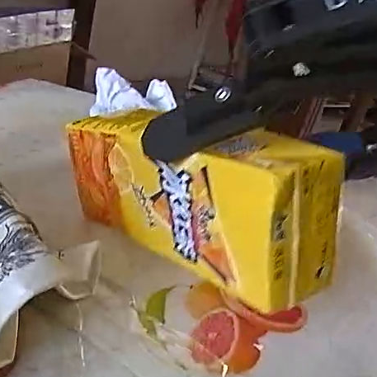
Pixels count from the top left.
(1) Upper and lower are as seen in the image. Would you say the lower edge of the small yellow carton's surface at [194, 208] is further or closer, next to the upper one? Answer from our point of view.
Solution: Further.
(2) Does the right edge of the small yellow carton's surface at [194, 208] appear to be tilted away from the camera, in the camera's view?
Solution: No.
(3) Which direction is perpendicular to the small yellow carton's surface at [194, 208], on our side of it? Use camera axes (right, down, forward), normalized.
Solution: [-0.75, 0.29, -0.59]
